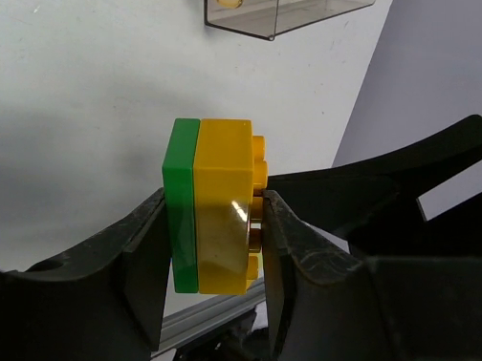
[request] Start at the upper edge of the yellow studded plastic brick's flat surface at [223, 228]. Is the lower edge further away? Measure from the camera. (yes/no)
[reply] yes
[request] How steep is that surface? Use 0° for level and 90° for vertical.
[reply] 51 degrees
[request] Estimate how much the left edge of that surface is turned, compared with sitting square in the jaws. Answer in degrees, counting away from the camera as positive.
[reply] 0
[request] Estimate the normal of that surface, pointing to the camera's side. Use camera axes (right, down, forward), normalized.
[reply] x=0.02, y=0.58, z=-0.81
